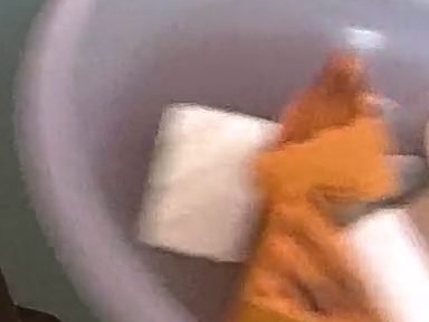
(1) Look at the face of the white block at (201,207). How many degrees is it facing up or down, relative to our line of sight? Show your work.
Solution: Normal (right, down, forward): x=-0.07, y=0.16, z=-0.98
Result: 13° down
